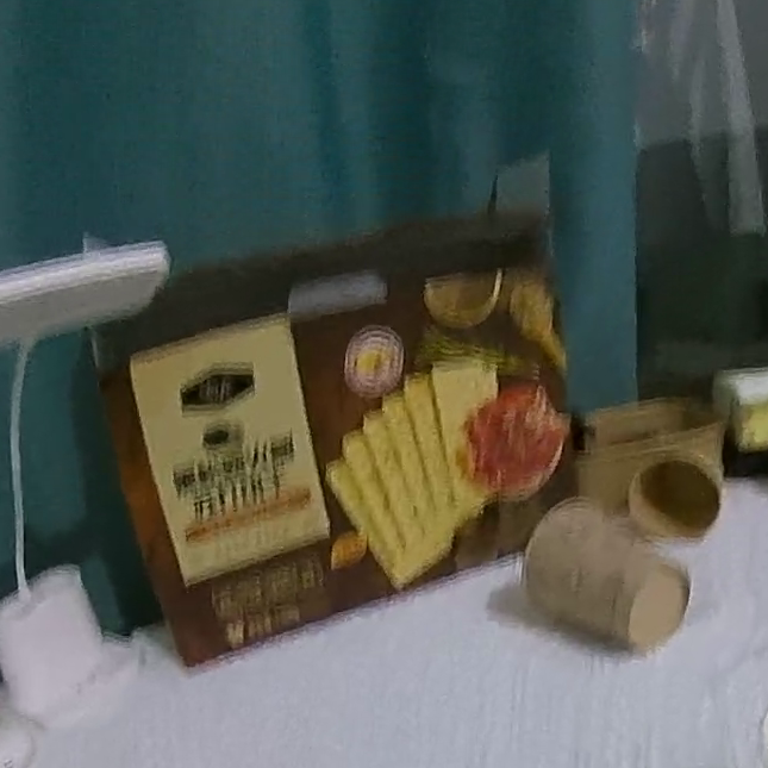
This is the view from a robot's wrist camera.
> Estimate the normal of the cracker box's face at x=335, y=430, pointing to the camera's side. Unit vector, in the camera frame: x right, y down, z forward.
x=0.24, y=0.11, z=-0.97
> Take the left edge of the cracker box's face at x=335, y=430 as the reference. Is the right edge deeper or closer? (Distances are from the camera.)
deeper
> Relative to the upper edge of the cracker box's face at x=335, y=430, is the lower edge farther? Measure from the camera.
yes
